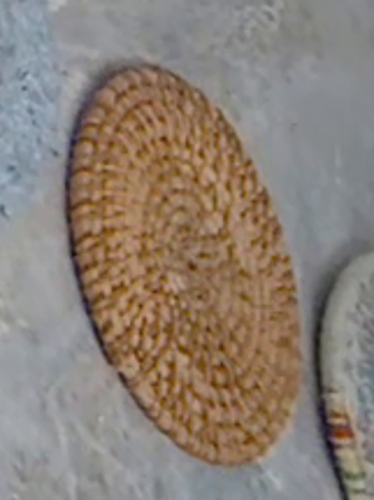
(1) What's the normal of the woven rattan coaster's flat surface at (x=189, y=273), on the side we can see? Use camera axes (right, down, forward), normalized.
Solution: [0.87, -0.13, -0.47]
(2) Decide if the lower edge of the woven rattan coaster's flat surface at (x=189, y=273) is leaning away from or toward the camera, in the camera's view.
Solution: Toward
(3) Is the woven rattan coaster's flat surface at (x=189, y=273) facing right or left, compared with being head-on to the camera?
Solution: Right
